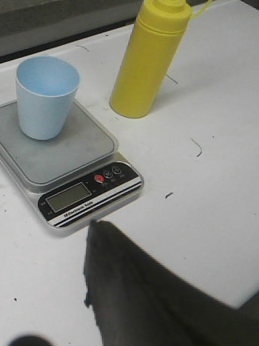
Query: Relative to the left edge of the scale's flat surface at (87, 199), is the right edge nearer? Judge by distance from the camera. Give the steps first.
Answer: Normal (right, down, forward): [0.39, -0.49, -0.78]
Result: no
